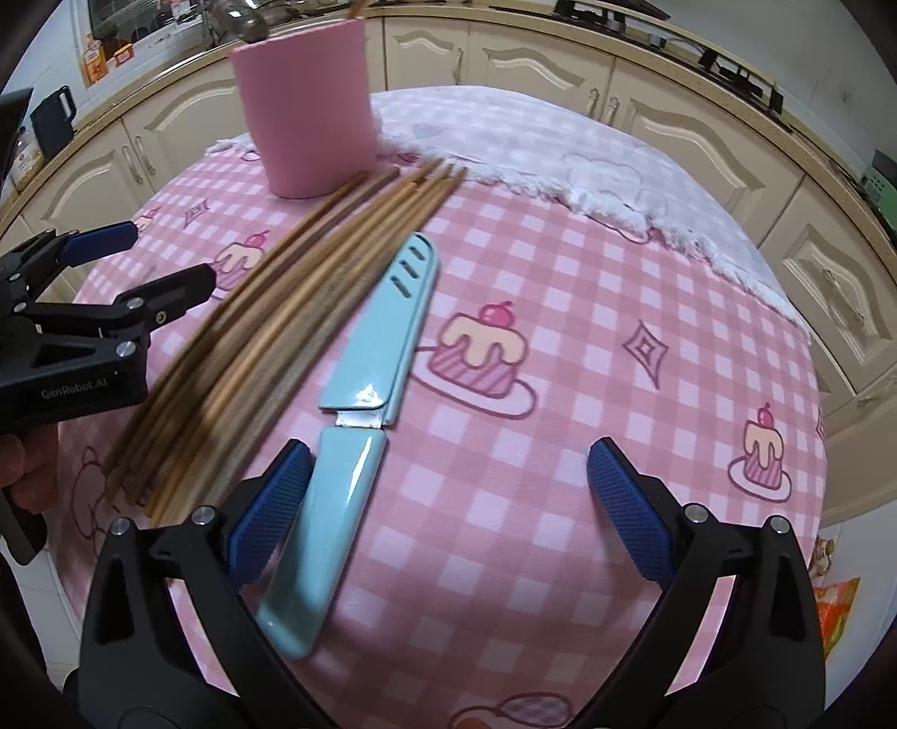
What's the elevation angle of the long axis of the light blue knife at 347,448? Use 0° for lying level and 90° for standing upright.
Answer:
3°
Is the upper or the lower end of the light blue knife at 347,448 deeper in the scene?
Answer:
the upper end
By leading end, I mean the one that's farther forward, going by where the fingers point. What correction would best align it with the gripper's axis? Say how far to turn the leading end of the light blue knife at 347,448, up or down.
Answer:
turn it down by 41°
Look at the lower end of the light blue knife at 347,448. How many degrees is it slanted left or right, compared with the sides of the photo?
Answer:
left by 19°
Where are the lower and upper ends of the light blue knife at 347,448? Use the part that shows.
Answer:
286,658 and 429,237
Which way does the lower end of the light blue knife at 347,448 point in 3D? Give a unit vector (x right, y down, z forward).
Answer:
(-0.22, 0.84, -0.50)
